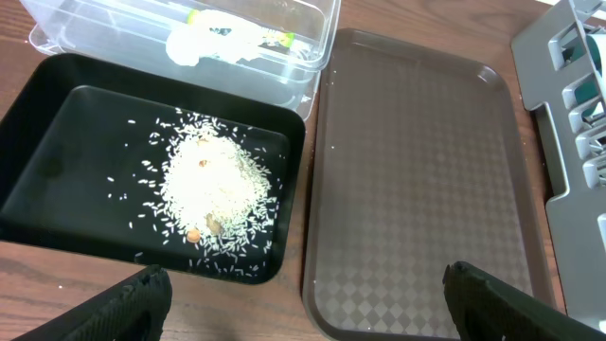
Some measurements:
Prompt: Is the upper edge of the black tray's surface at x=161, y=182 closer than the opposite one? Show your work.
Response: Normal (right, down, forward): [0.21, -0.37, -0.90]
Result: No

